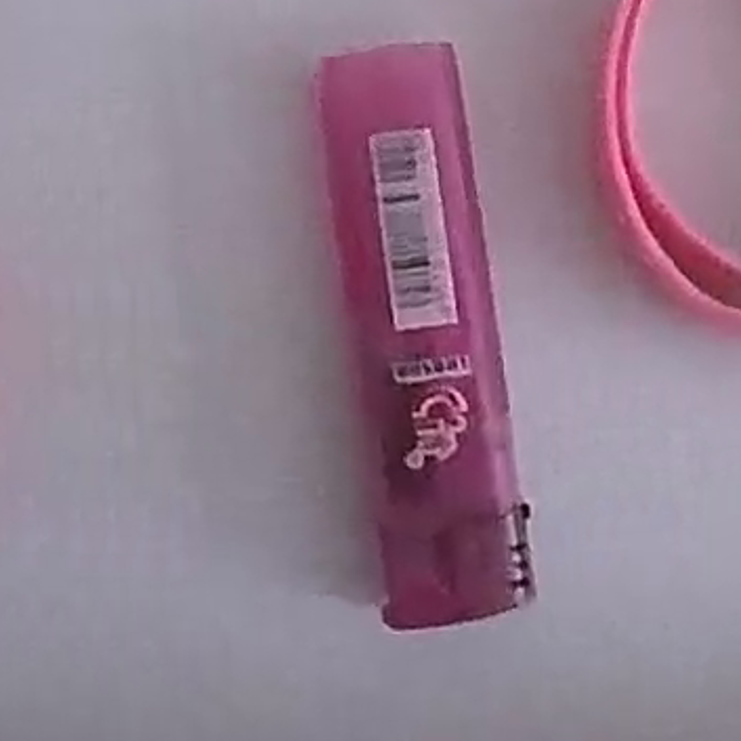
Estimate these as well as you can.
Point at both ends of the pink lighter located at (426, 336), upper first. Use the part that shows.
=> (387, 45) and (464, 625)
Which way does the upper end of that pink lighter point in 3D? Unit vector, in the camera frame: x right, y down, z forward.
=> [-0.13, -0.99, -0.08]
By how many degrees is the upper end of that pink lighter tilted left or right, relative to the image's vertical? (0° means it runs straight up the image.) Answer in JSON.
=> {"direction": "left", "degrees": 8}
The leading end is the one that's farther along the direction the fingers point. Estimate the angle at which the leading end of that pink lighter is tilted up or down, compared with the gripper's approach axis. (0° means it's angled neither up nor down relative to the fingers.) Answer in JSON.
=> {"direction": "up", "degrees": 53}
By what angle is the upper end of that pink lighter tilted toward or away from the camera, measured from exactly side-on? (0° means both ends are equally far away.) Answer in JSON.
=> {"direction": "toward", "degrees": 3}
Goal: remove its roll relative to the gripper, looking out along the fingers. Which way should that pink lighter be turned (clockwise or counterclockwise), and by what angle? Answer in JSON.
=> {"turn": "clockwise", "degrees": 9}
